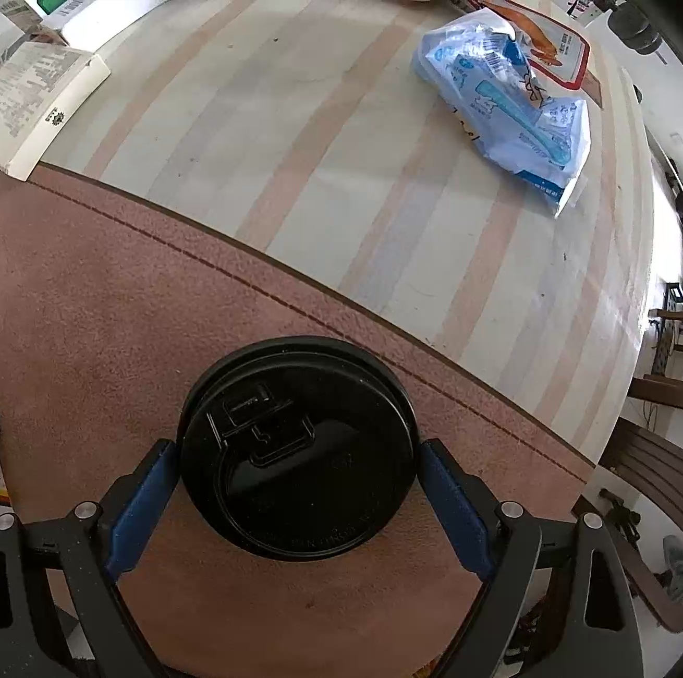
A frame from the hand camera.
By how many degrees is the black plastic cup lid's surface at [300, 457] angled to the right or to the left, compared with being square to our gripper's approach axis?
2 deg to the right
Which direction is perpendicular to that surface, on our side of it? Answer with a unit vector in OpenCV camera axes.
x=0.17, y=0.07, z=-0.98
